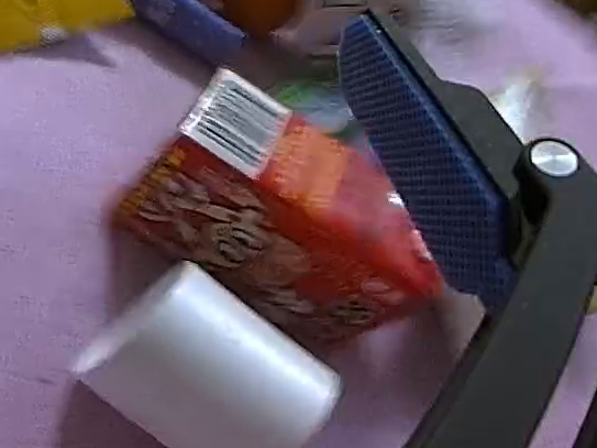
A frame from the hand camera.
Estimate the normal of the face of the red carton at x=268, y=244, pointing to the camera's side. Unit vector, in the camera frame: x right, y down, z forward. x=-0.20, y=0.66, z=-0.72
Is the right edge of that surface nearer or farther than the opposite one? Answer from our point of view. nearer
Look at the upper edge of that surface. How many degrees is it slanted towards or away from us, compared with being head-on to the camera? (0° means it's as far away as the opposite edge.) 44° towards
